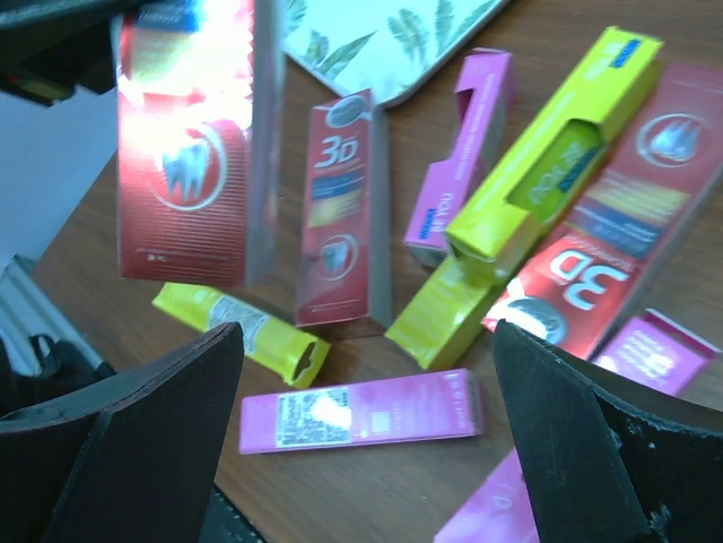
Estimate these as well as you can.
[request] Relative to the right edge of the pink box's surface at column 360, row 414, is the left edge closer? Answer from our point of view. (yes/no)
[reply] no
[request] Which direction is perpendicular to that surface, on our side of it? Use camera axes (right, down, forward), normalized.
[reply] x=-0.42, y=-0.35, z=-0.84
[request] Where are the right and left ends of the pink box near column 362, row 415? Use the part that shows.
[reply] column 481, row 398 and column 239, row 432
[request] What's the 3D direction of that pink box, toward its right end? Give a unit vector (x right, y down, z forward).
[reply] x=0.90, y=-0.24, z=-0.36
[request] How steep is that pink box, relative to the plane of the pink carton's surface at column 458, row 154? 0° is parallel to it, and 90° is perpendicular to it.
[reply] 0 deg
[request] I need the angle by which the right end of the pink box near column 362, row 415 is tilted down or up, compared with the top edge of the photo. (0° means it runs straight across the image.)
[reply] 8 deg up
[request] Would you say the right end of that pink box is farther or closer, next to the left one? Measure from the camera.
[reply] closer
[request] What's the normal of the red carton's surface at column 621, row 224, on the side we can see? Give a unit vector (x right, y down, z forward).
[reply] x=-0.43, y=-0.36, z=-0.83
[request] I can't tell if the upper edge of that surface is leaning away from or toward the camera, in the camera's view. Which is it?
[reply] away
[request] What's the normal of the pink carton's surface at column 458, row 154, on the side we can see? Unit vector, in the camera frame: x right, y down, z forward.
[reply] x=-0.43, y=-0.37, z=-0.82
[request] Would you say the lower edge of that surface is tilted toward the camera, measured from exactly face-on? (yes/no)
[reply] yes
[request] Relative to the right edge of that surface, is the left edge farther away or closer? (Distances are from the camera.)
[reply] farther away
